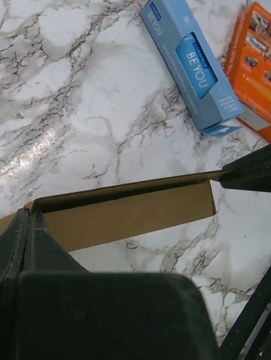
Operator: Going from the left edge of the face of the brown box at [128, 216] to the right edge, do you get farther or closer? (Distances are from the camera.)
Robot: Farther.
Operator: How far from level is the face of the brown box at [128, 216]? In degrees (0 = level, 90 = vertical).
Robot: 17°.
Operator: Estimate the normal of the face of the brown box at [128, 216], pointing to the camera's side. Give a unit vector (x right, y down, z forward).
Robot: [0.63, 0.04, -0.78]
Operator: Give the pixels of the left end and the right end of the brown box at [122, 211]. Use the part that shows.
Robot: [29, 230] and [229, 189]
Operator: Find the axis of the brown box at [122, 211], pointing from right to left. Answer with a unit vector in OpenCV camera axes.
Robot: [-0.77, 0.13, -0.62]
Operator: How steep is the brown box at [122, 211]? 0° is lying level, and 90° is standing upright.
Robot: 0°.
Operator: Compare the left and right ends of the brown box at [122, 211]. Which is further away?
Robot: Right.
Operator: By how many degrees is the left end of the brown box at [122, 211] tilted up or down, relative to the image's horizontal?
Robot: 12° down.
